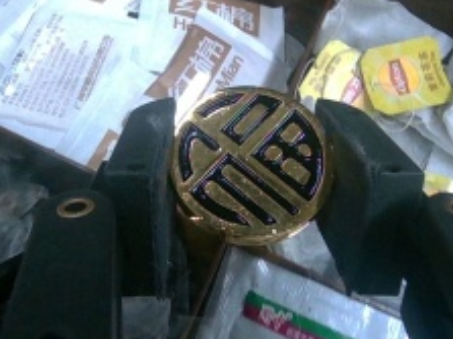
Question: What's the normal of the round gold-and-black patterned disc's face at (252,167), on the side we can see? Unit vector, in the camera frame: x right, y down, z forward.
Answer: x=0.01, y=-0.32, z=-0.95

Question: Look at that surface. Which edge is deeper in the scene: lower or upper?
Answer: Upper

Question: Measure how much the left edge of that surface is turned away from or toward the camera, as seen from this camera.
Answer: Toward by 4 degrees

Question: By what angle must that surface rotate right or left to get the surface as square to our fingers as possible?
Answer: Turn it right by 3 degrees

